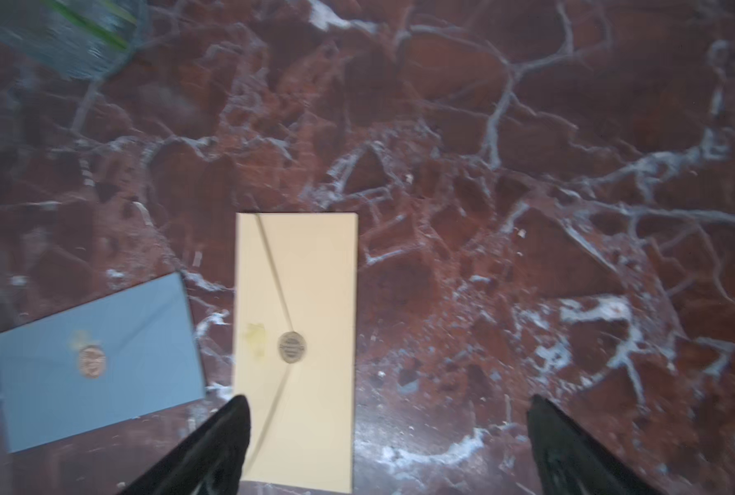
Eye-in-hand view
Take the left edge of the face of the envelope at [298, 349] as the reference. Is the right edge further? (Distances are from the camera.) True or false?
false

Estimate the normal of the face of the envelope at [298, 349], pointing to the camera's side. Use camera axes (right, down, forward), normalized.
[-0.19, -0.06, -0.98]

